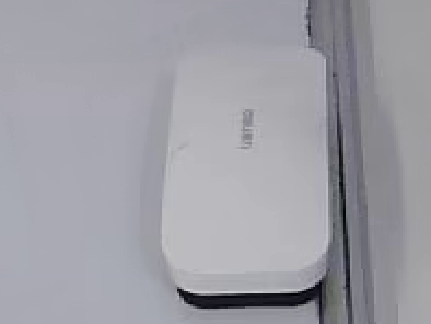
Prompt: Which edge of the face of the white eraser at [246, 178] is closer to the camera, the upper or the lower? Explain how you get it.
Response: Normal (right, down, forward): [-0.09, -0.73, -0.68]
Result: the lower edge

